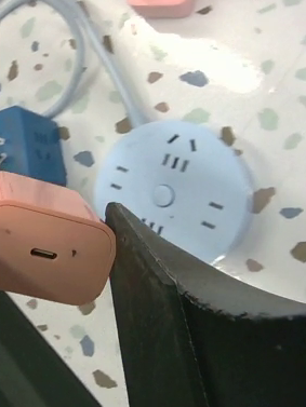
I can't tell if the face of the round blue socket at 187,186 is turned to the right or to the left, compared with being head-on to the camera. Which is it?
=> left
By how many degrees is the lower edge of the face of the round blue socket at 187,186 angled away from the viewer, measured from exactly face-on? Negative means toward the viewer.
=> -4
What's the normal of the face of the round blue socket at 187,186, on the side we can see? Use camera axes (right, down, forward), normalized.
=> [-0.34, -0.03, -0.94]
